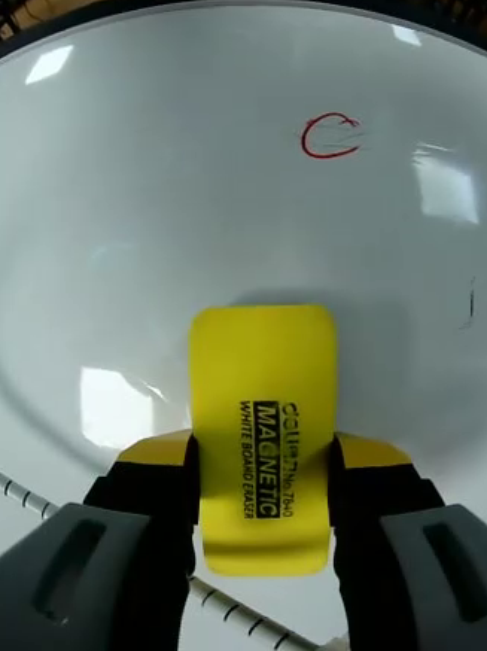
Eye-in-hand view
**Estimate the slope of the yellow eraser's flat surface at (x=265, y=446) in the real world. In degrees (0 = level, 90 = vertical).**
2°

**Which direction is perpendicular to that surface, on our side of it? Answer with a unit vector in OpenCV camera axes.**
x=-0.06, y=-0.10, z=-0.99

